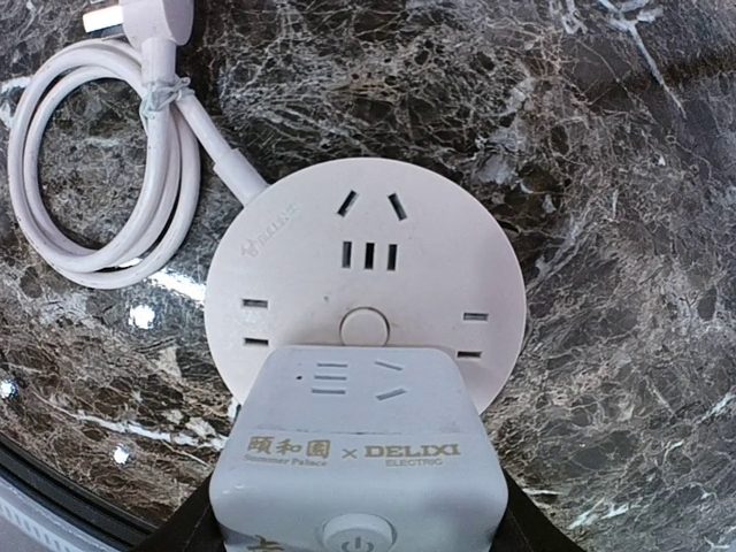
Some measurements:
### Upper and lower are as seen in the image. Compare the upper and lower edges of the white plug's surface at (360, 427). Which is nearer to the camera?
Lower

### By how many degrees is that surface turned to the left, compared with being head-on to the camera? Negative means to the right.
-4

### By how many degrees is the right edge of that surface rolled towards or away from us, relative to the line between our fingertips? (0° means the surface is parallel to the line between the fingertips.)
Away by 3°

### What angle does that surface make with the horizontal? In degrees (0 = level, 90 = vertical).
88°

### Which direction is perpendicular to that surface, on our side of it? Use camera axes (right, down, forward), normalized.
x=0.05, y=-0.96, z=-0.29

